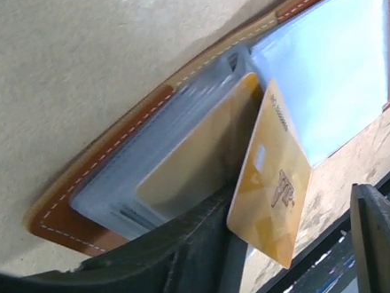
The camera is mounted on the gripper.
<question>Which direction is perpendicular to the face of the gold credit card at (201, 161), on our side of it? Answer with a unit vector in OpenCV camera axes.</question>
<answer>x=0.60, y=0.43, z=-0.67</answer>
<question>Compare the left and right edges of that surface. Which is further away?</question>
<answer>right</answer>
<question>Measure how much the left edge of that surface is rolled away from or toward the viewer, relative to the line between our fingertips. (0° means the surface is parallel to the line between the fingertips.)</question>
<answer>toward by 52°</answer>
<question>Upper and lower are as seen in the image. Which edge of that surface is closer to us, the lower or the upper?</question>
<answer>upper</answer>
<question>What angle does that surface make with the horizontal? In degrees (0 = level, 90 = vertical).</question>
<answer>7°</answer>
